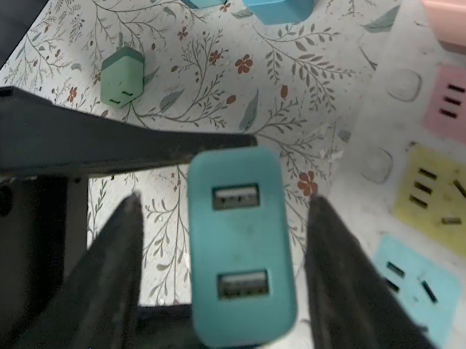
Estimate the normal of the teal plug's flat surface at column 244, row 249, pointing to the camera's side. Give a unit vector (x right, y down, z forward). x=0.01, y=0.00, z=-1.00
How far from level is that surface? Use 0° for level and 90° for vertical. 39 degrees
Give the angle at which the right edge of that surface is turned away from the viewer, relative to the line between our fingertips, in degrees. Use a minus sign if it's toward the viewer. -1
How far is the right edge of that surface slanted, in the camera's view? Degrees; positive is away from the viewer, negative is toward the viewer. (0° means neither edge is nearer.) 2
